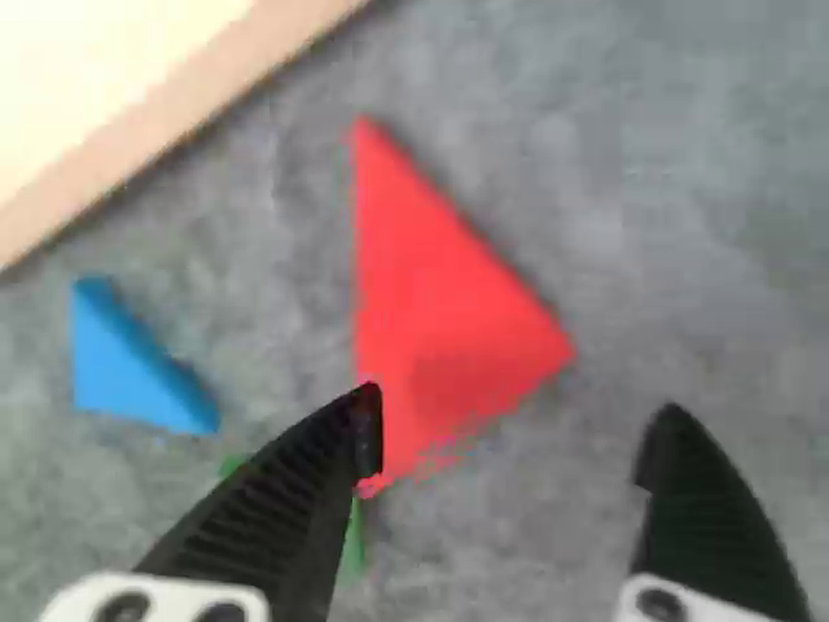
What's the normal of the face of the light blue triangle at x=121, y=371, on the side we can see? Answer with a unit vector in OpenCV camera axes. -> [0.01, 0.43, -0.90]
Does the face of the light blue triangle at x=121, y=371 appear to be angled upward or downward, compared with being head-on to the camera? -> downward
